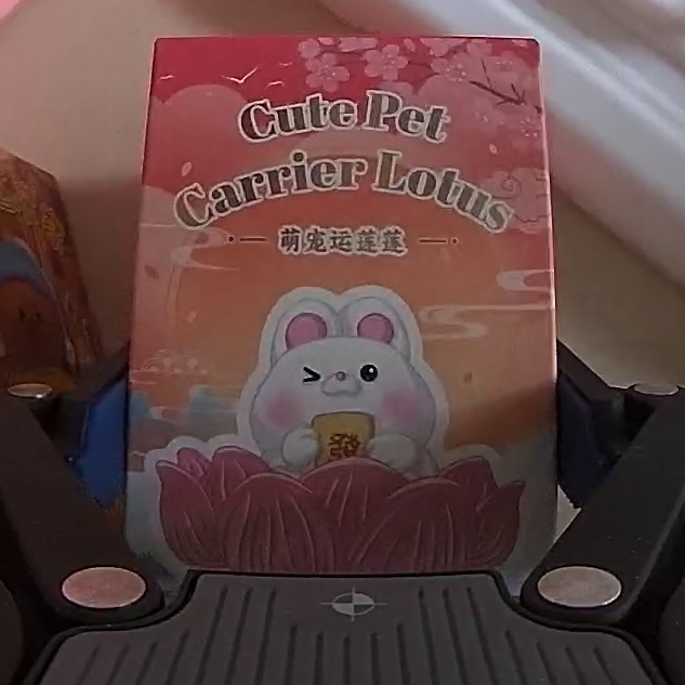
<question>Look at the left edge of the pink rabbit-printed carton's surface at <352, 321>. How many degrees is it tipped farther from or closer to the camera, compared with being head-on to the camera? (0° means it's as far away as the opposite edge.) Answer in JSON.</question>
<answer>{"direction": "none", "degrees": 0}</answer>
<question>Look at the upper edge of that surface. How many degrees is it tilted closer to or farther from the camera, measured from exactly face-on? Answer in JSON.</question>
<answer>{"direction": "farther", "degrees": 6}</answer>
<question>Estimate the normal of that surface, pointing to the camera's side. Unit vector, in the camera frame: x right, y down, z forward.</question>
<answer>[-0.02, -0.09, -1.00]</answer>
